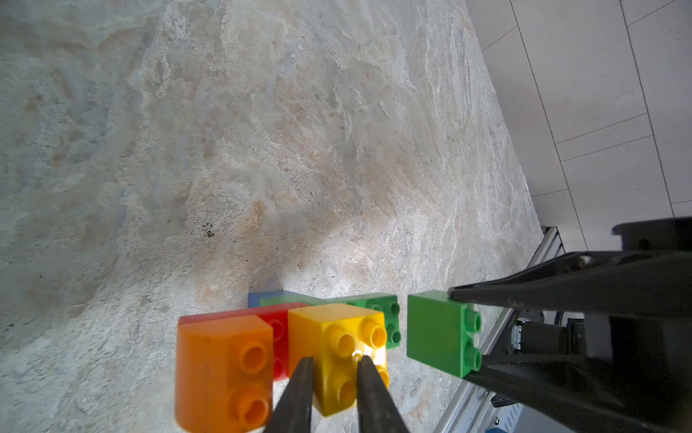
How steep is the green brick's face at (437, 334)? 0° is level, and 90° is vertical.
85 degrees
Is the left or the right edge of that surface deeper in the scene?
The left edge
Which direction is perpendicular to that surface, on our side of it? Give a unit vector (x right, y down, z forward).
x=-0.77, y=-0.10, z=-0.63
